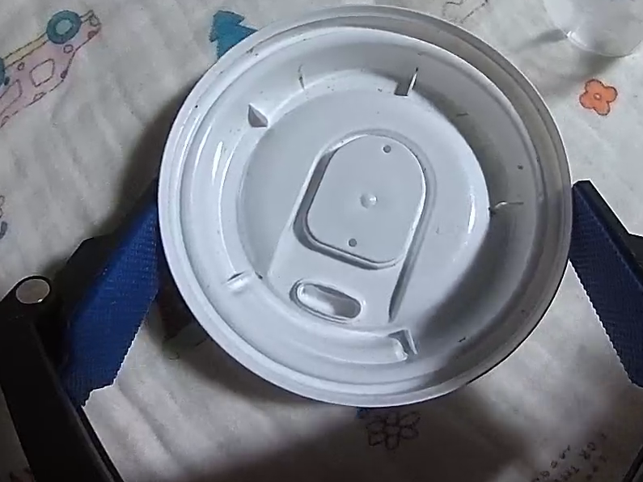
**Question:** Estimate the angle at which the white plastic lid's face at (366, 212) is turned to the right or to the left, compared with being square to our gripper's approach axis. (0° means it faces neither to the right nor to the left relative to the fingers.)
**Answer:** To the right by 4°

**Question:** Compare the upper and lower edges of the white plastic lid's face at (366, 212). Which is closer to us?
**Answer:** The lower edge

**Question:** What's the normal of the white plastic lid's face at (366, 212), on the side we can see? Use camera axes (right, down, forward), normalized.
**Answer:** (-0.03, -0.11, -0.99)

